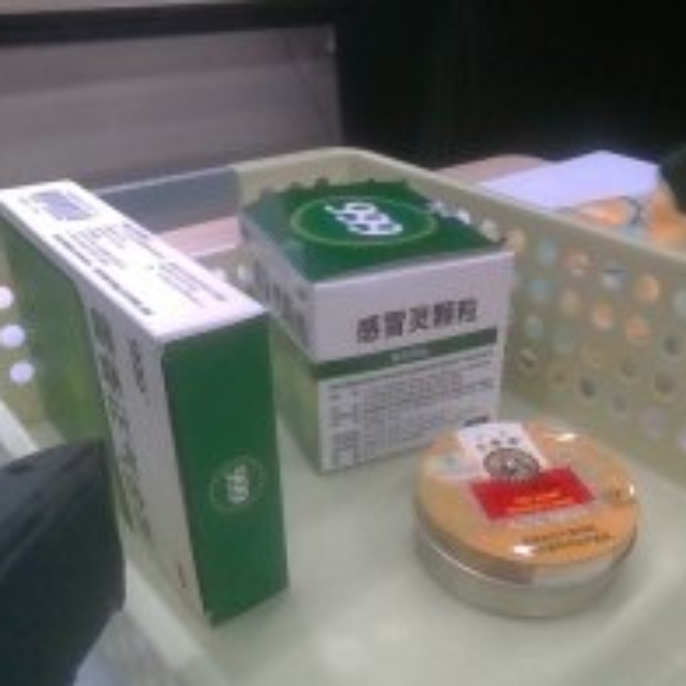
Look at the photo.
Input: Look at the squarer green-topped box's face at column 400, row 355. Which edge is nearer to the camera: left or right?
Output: Left.
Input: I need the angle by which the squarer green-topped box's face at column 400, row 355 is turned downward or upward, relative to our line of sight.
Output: 27 degrees down.
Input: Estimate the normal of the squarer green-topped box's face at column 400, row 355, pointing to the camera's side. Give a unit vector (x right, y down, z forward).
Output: [0.37, 0.40, -0.84]
